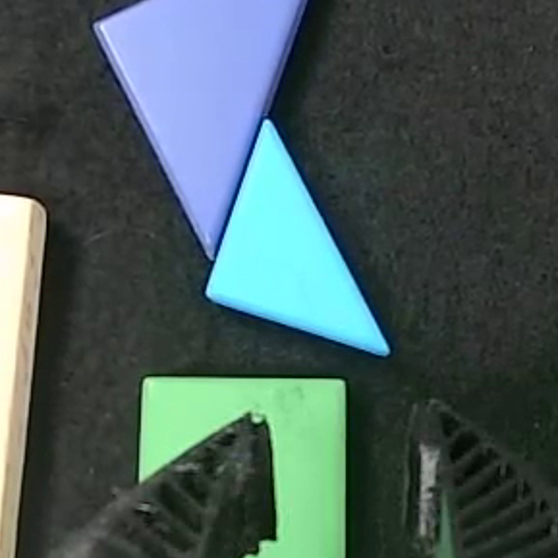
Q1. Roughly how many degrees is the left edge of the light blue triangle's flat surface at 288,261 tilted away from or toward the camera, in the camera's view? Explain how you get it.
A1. Normal (right, down, forward): [-0.02, -0.16, -0.99]
Result: Away by 1°.

